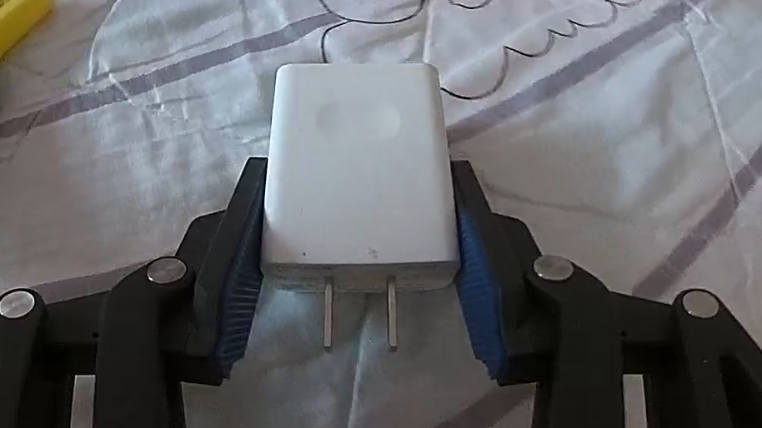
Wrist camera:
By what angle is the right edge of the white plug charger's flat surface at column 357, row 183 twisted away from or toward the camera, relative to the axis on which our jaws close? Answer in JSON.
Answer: {"direction": "away", "degrees": 2}
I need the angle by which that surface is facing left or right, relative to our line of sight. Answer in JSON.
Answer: {"direction": "right", "degrees": 2}
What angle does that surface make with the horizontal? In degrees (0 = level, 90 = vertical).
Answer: 6°
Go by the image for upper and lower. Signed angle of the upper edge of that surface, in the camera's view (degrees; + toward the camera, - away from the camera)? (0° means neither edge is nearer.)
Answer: -22
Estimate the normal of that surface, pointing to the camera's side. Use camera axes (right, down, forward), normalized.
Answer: [0.08, -0.32, -0.95]
